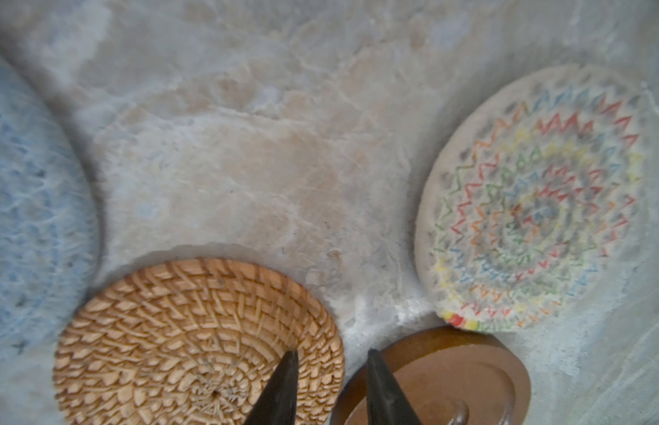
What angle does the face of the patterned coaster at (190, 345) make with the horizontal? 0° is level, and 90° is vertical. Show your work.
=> Normal (right, down, forward): [0.19, 0.25, -0.95]
Up: [0.19, 0.27, -0.95]
Result: 1°
